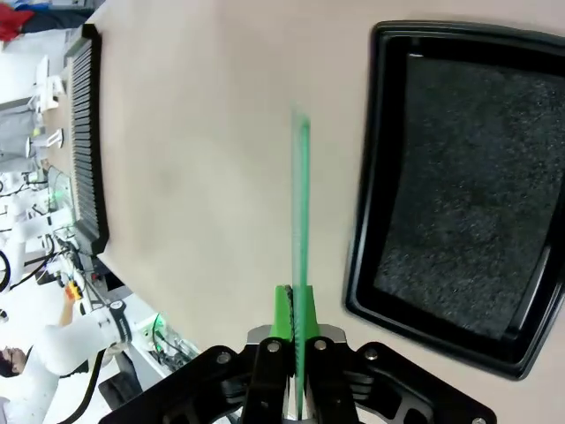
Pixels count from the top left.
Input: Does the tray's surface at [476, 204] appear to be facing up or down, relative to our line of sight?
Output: down
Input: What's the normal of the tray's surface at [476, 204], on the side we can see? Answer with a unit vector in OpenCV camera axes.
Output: (-0.67, 0.18, -0.72)
